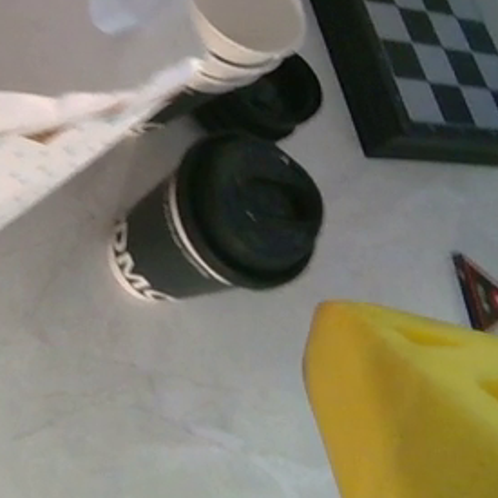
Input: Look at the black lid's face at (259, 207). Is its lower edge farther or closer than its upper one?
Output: closer
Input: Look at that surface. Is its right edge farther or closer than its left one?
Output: farther
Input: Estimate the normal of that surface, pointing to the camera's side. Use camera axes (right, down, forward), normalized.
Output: [0.60, -0.23, -0.76]
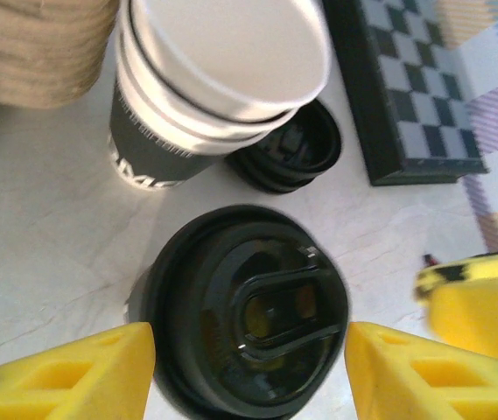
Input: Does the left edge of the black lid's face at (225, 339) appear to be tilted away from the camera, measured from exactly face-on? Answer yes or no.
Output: no
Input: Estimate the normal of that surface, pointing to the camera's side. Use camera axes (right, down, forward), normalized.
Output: [0.54, -0.23, -0.81]
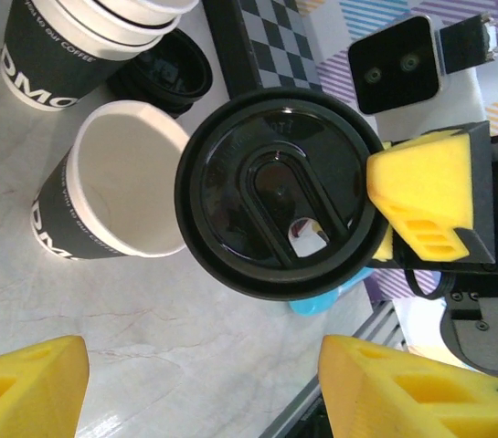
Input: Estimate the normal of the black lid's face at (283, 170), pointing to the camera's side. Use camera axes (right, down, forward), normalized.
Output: [-0.01, 0.01, -1.00]
